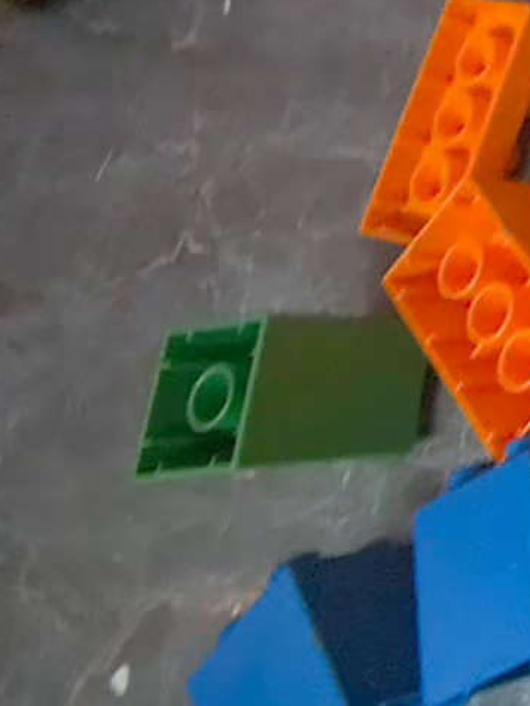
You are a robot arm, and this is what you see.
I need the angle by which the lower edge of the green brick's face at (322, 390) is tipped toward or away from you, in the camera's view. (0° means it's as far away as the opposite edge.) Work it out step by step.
Normal (right, down, forward): x=0.58, y=-0.05, z=-0.81
Result: 3 deg toward
